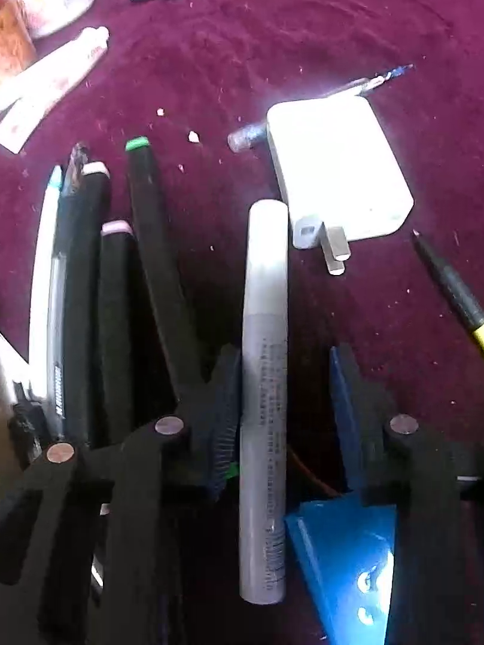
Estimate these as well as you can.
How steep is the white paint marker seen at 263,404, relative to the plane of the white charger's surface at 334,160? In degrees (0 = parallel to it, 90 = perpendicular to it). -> 1 deg
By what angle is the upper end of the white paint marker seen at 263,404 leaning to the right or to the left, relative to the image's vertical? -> 1 deg right
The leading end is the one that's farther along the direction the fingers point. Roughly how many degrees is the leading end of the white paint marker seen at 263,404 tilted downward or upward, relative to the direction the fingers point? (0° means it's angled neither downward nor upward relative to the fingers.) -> 52 deg up
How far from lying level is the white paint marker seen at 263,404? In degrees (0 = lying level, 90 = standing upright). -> 1 deg
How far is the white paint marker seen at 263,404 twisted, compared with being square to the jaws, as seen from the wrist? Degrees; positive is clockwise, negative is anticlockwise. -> 1
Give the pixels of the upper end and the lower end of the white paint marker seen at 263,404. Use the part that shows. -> 268,199 and 262,605
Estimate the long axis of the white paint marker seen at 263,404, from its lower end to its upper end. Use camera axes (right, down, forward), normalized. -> [0.04, -0.97, 0.23]
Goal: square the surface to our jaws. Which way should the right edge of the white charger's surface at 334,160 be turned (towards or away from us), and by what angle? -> turn it 1 deg towards us
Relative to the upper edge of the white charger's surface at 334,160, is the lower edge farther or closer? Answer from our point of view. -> closer
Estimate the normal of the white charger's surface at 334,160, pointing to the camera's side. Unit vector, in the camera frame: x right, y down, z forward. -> [-0.08, -0.22, -0.97]
